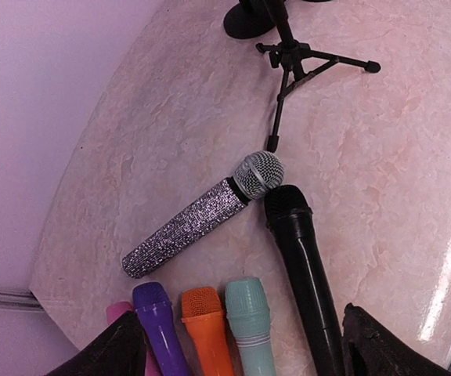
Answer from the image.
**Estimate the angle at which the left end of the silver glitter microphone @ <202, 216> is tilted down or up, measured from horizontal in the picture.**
down by 37°

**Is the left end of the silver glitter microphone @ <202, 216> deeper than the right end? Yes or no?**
yes

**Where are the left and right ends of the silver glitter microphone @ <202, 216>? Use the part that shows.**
<126, 272> and <278, 159>

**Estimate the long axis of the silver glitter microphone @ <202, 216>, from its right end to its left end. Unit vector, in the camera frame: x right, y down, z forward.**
[-0.78, 0.58, 0.24]

